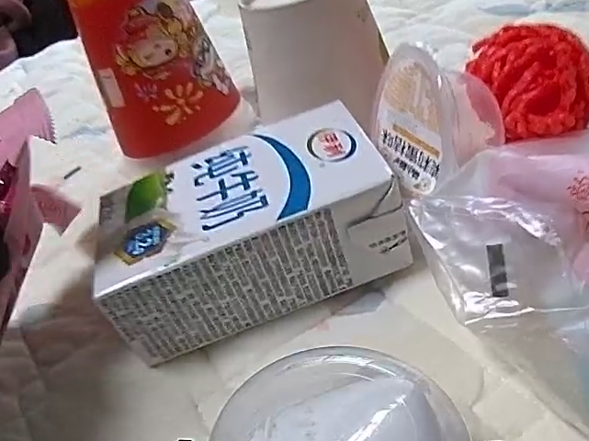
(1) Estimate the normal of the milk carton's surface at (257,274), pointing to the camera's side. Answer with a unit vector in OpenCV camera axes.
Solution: x=0.23, y=0.55, z=-0.80
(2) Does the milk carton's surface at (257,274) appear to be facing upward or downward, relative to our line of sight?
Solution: Down
